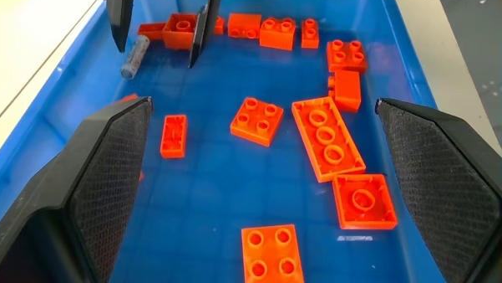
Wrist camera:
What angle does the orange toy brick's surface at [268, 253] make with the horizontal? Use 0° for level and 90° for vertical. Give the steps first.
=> Normal (right, down, forward): [-0.02, -0.55, -0.84]
Up: [-0.06, -0.55, -0.83]
Result: 2°.
